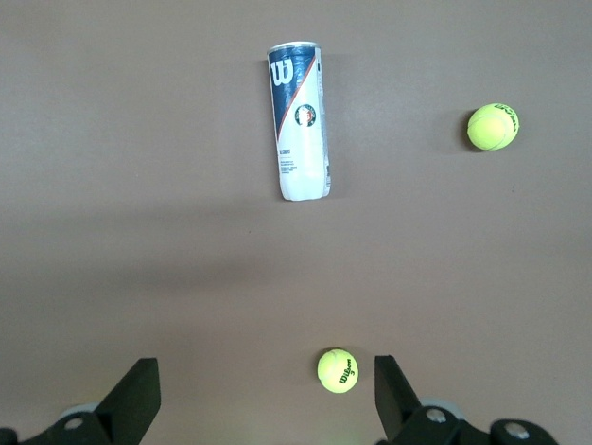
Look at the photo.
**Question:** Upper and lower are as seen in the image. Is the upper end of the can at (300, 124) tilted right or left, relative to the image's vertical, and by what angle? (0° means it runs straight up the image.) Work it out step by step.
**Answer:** Ends: upper (293, 41); lower (305, 199)
Result: 4° left.

